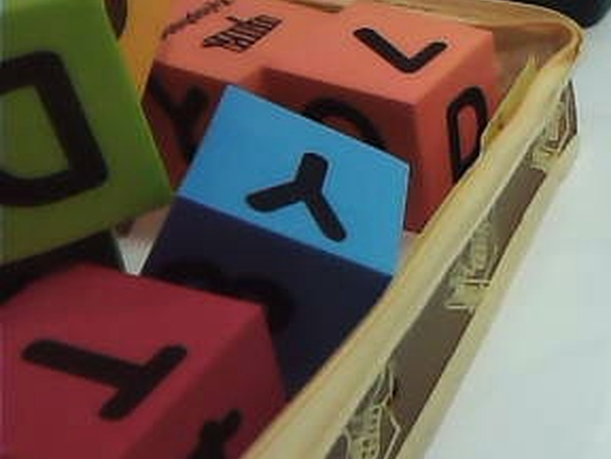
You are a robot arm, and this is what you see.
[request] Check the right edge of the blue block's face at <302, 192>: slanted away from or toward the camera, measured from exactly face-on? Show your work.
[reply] Normal (right, down, forward): [0.34, -0.70, -0.63]
Result: Away from the camera
